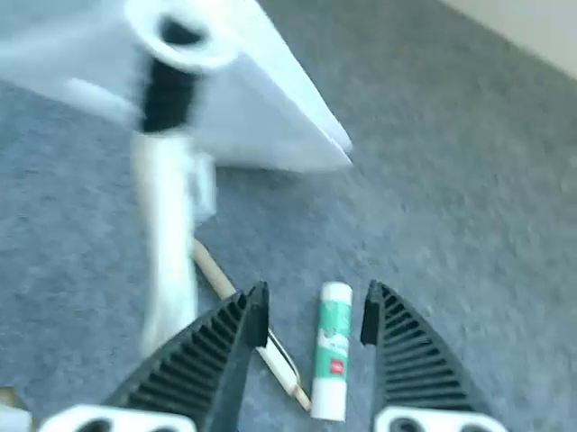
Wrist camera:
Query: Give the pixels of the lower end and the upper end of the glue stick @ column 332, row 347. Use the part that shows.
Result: column 326, row 420 and column 338, row 281
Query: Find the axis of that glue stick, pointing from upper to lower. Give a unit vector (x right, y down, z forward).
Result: [-0.14, 0.89, -0.43]
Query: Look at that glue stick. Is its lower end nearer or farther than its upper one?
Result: nearer
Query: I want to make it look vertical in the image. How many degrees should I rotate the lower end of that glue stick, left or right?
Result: turn it right by 5 degrees
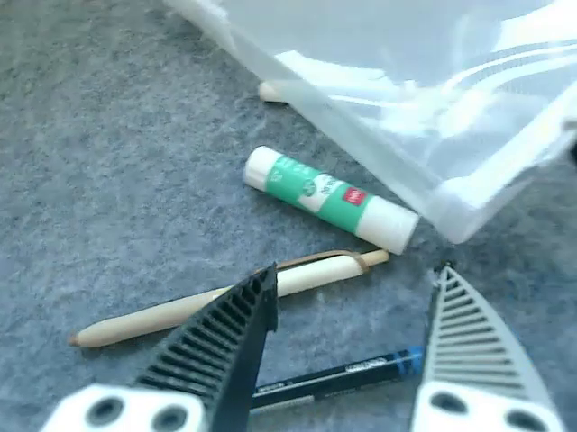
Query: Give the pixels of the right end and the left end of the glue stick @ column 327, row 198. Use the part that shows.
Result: column 409, row 239 and column 248, row 158
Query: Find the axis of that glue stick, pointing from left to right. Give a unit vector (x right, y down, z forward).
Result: [0.86, 0.45, -0.25]
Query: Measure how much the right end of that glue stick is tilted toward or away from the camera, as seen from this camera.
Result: toward by 11 degrees
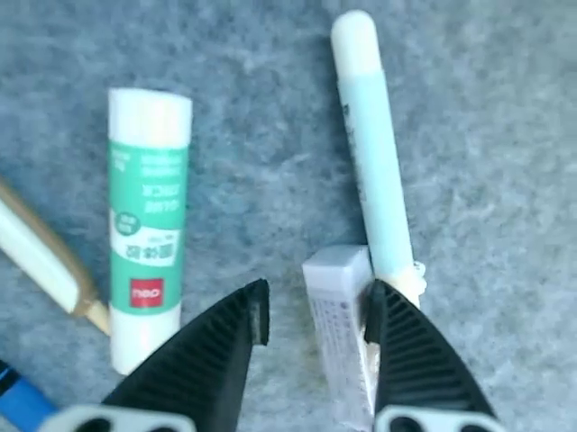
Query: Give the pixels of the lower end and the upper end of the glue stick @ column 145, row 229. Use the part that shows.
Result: column 146, row 373 and column 144, row 89
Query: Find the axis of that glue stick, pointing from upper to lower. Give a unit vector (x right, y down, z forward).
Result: [-0.10, 0.95, 0.31]
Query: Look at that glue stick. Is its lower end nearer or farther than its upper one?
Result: farther
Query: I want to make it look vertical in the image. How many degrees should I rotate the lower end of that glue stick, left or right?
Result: 0 degrees
